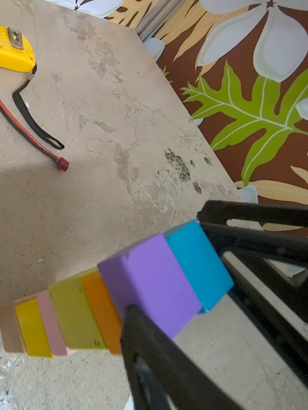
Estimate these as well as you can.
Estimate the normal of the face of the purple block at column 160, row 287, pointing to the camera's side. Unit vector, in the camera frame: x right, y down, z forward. x=0.75, y=-0.38, z=-0.54
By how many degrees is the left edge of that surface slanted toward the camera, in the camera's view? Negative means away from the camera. 51
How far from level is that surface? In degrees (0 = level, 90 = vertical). 2°
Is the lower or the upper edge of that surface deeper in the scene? Upper
